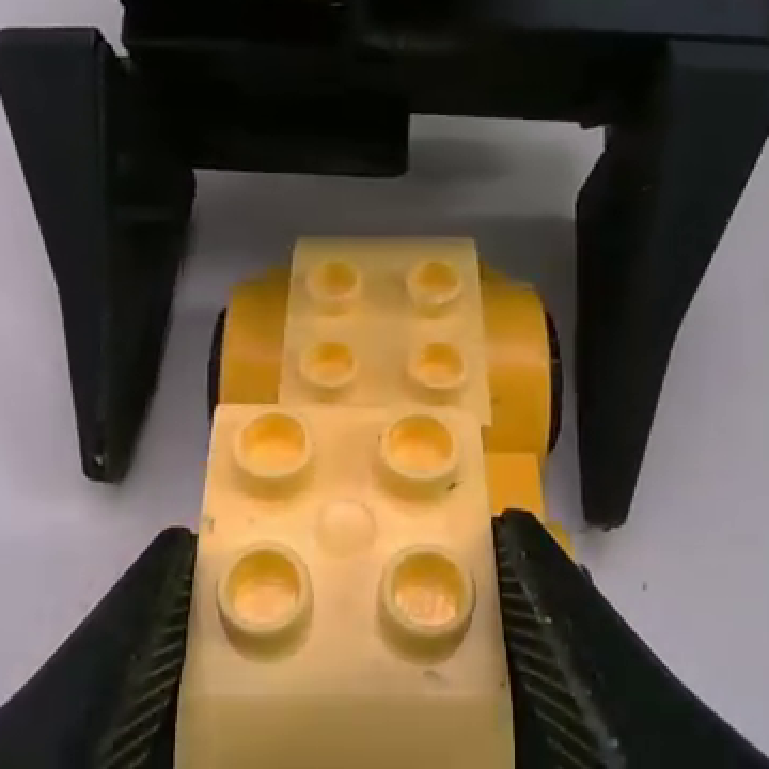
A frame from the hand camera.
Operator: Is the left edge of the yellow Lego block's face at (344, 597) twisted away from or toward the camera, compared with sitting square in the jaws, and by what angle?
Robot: 0°
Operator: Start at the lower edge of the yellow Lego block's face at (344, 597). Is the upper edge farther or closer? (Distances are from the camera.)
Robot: farther
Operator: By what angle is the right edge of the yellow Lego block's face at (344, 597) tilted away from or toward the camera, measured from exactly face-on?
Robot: 0°
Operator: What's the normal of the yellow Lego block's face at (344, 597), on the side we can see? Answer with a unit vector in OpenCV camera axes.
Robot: (0.03, -0.61, -0.79)
